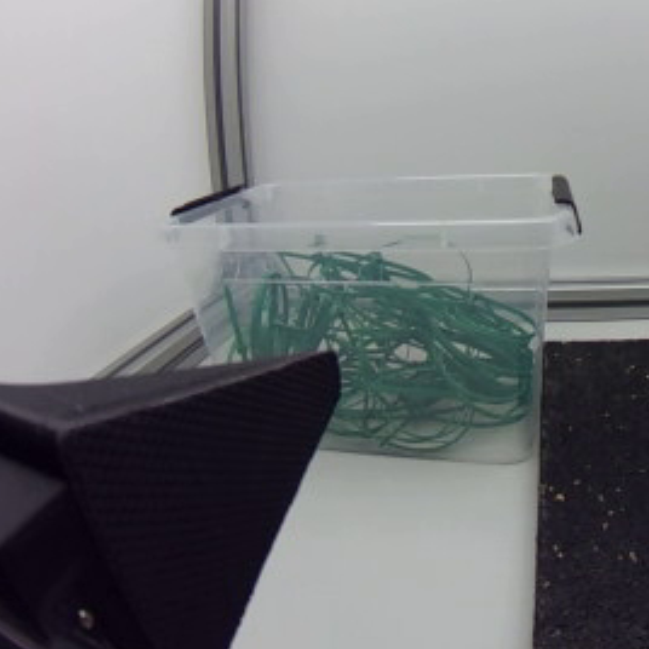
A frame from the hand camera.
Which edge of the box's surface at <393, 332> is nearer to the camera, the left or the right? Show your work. Normal (right, down, forward): x=-0.38, y=0.49, z=-0.79
Result: right
